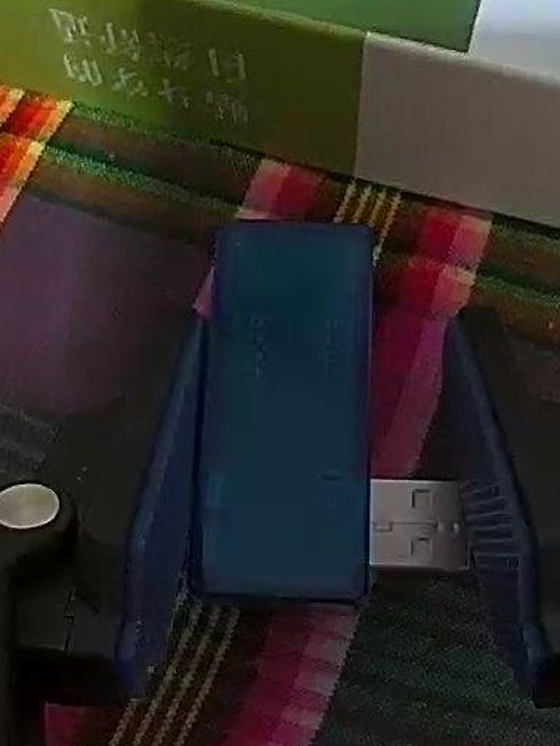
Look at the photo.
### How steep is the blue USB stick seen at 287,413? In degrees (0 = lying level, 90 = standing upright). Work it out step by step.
Ends: upper 286,222; lower 288,602
Axis, lower to upper (right, down, forward): (0.00, -0.96, 0.26)
Up: (-0.03, -0.35, -0.94)
Result: 5 degrees

